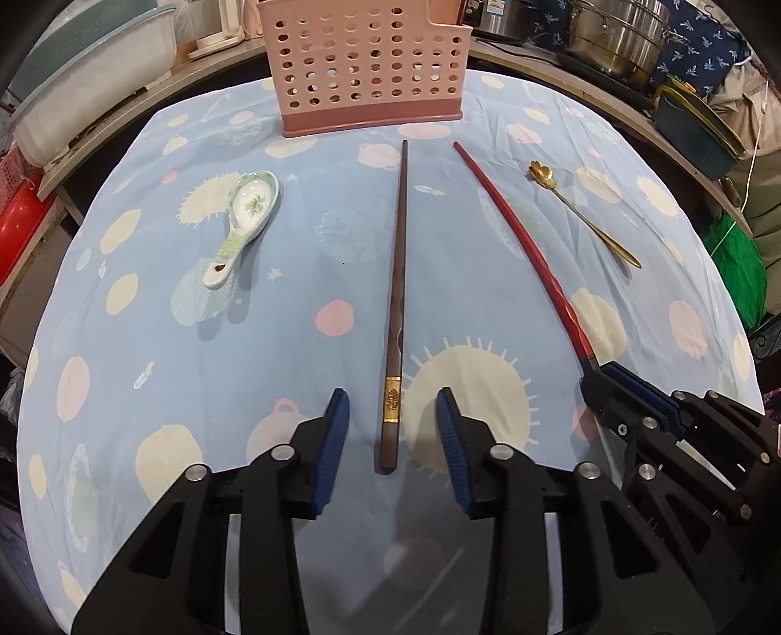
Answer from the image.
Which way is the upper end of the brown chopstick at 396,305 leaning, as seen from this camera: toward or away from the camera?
Away.
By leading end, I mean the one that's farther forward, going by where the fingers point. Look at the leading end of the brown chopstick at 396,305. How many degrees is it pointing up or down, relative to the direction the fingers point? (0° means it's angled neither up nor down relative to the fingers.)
45 degrees up.
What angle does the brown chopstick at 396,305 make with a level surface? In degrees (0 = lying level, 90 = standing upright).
1 degree.
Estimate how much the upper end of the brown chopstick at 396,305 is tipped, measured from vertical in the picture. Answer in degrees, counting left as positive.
-3
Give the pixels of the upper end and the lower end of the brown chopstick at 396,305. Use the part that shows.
405,139 and 387,471
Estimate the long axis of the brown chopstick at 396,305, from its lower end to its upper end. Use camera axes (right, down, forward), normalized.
(0.06, -0.87, 0.49)
